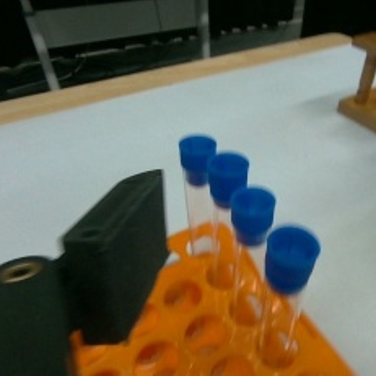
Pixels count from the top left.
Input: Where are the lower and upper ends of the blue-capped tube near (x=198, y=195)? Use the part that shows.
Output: (x=203, y=255) and (x=193, y=135)
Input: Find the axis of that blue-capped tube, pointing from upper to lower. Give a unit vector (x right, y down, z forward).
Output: x=0.08, y=0.75, z=0.66
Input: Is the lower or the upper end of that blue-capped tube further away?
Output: the lower end
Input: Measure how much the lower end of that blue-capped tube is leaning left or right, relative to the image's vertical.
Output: 5 deg right
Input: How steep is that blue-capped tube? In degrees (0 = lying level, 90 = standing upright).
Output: 90 deg
